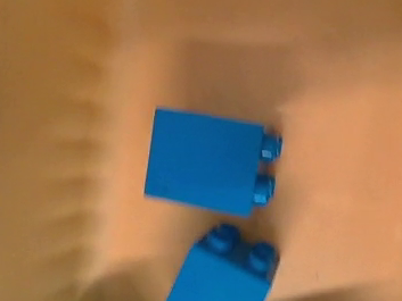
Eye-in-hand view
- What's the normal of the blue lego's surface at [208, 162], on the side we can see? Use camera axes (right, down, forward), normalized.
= [-0.28, 0.04, -0.96]
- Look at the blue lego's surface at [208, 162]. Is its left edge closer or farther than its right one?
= Farther.
